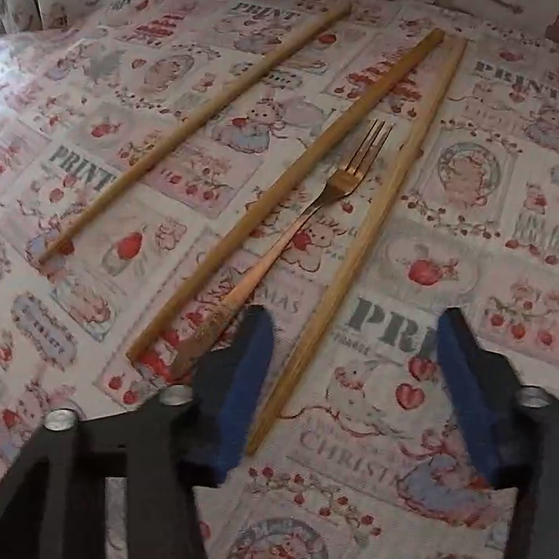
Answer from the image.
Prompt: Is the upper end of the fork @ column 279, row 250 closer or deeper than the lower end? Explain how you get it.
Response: Ends: upper column 393, row 126; lower column 168, row 376
Axis, lower to upper (right, down, forward): (0.63, -0.73, 0.28)
Result: deeper

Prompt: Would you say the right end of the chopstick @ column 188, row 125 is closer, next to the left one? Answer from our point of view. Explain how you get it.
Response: Ends: right column 352, row 5; left column 44, row 267
Axis, left to right (right, down, forward): (0.60, -0.75, 0.29)
Result: no

